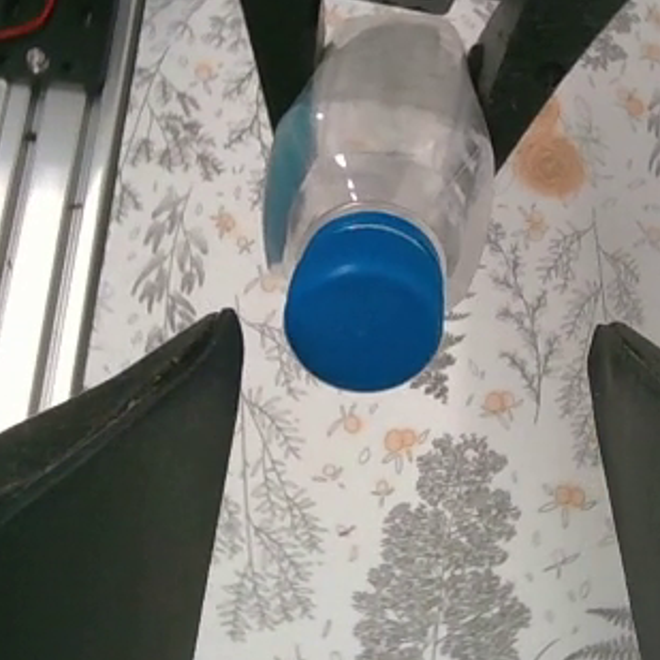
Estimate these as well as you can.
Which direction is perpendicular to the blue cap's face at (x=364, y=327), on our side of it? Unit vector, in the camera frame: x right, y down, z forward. (-0.08, 0.46, -0.88)
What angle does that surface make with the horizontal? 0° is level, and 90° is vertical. 43 degrees
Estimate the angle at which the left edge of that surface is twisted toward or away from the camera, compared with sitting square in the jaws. 2 degrees toward the camera
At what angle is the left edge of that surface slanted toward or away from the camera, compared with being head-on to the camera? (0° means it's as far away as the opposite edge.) 3 degrees away from the camera
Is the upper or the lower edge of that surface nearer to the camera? the upper edge
